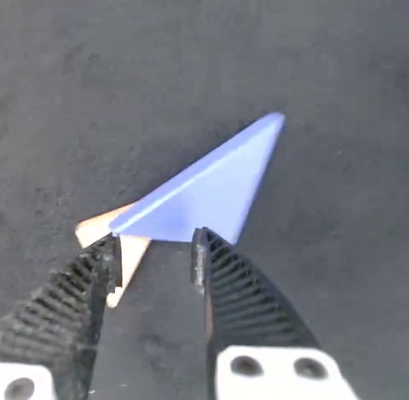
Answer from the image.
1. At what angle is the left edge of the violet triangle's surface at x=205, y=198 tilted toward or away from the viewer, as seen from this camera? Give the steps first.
Normal (right, down, forward): (0.29, 0.40, -0.87)
Result: 19° toward
